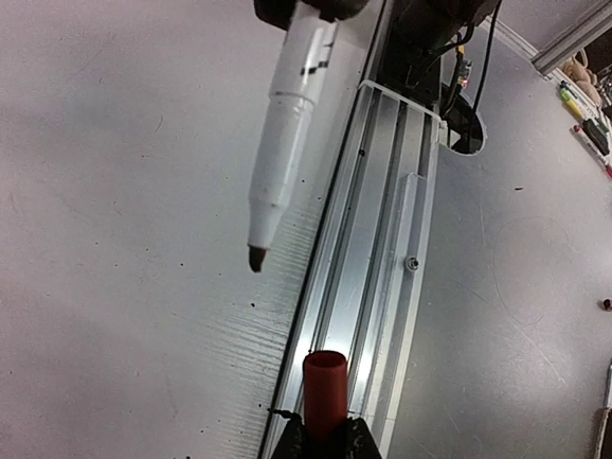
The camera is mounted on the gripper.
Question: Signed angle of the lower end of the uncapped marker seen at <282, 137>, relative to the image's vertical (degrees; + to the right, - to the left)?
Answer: -14

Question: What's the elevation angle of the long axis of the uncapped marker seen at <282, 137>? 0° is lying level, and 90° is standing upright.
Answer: 27°

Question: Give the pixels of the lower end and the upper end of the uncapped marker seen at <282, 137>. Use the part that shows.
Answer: <253, 271> and <318, 5>

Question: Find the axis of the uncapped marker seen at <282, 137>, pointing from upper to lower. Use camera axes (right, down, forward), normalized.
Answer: [-0.22, 0.97, 0.09]

